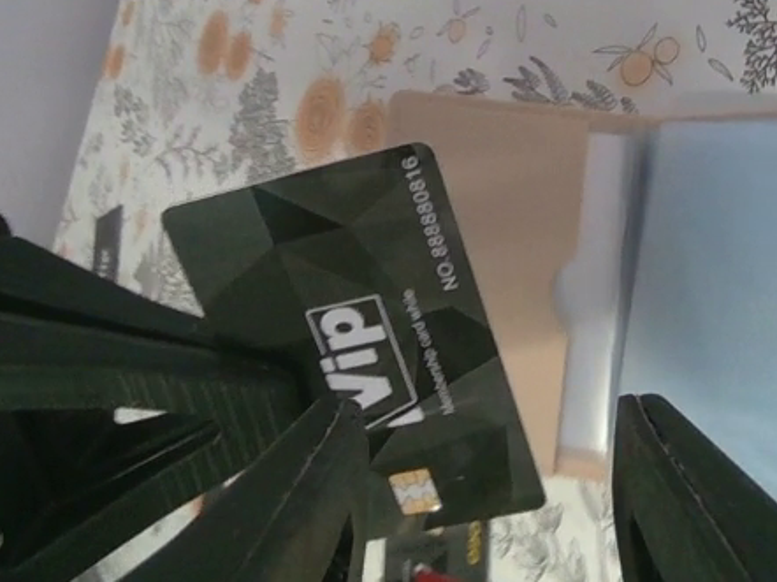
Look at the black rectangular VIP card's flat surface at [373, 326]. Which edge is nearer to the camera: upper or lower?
Upper.
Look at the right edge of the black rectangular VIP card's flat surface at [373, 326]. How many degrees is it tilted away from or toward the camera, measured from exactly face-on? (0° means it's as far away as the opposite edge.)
9 deg toward.
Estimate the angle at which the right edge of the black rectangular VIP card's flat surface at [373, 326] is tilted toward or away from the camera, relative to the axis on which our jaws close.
1 deg away.
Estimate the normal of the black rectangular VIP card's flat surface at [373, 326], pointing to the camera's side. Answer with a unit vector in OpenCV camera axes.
[-0.13, 0.42, -0.90]
